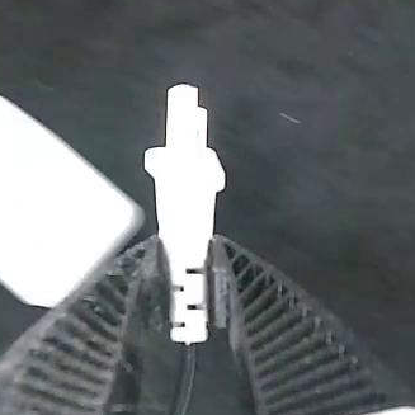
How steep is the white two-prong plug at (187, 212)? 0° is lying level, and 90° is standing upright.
21°
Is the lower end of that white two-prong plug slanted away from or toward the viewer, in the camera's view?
away
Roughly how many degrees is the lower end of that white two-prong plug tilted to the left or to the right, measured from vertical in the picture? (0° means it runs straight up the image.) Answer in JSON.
{"direction": "none", "degrees": 0}
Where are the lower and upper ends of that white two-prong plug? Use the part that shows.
(187, 344) and (187, 84)
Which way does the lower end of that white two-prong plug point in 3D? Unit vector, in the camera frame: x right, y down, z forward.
x=-0.01, y=0.92, z=0.39
